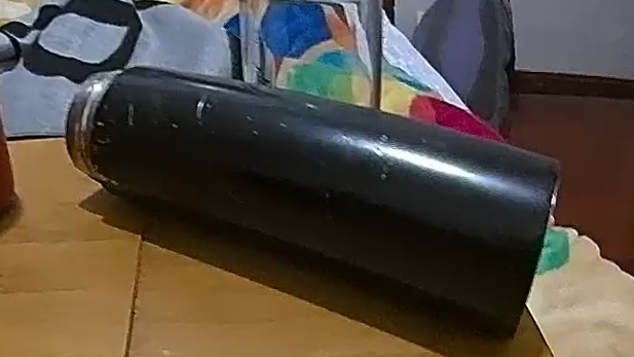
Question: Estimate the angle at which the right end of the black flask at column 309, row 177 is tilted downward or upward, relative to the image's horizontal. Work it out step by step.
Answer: Ends: right column 541, row 254; left column 68, row 117
Result: 16 degrees downward

